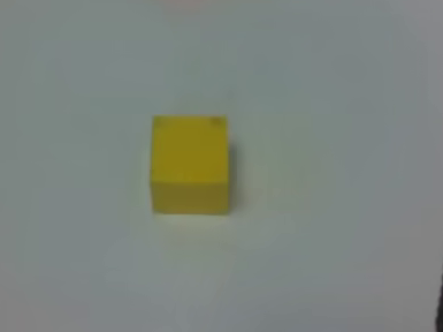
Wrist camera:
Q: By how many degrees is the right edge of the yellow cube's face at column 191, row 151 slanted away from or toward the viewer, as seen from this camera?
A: 0°
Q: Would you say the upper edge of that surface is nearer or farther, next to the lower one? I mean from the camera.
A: farther
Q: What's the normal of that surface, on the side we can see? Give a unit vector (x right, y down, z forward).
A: (0.03, -0.46, -0.89)
